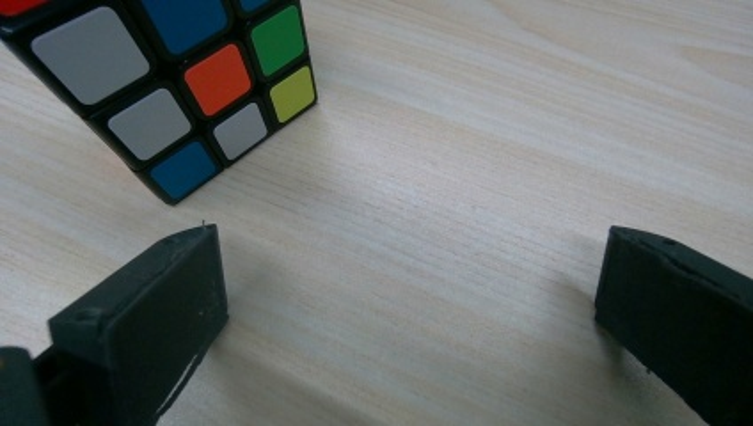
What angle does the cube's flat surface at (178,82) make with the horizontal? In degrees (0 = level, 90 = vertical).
89°
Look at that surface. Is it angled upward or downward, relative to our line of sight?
downward
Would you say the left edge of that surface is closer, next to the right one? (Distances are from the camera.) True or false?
true
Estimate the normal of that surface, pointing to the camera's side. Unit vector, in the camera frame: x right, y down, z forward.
x=0.73, y=0.60, z=-0.33
